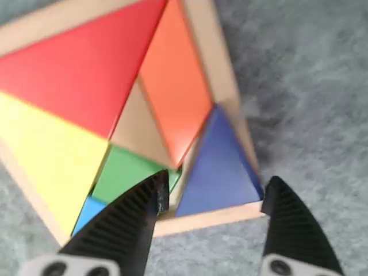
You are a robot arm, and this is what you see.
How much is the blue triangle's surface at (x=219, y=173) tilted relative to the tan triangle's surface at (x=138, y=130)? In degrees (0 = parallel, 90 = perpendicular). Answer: 2°
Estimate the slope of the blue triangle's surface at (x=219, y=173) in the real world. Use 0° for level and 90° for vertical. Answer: 3°
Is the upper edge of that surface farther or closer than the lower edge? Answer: closer
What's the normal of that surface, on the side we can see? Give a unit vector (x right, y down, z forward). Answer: [-0.17, 0.41, -0.90]
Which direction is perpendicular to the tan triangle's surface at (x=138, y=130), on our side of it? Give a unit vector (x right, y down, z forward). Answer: [-0.14, 0.41, -0.90]
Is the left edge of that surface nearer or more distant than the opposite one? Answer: more distant
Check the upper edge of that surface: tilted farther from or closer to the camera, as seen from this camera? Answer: closer
